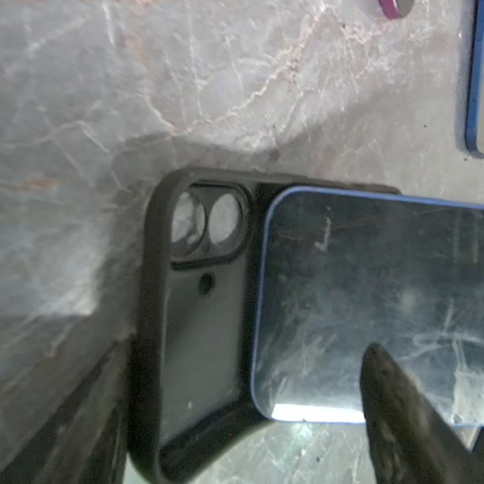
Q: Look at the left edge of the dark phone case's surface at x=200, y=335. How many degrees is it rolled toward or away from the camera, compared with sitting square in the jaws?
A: toward by 45 degrees
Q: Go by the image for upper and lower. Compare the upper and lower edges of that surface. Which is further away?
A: lower
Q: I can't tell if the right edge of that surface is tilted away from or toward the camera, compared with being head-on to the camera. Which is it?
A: away
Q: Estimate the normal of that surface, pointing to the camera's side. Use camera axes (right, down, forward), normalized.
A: [0.71, 0.19, -0.67]
